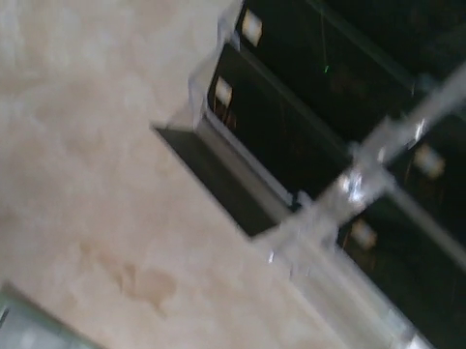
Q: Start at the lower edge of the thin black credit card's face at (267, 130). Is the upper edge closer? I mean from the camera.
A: yes
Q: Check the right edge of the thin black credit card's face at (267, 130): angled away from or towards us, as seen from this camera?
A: towards
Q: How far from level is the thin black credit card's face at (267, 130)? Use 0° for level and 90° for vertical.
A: 64°
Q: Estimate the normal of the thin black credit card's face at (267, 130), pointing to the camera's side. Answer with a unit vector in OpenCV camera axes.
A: (-0.72, 0.45, -0.52)
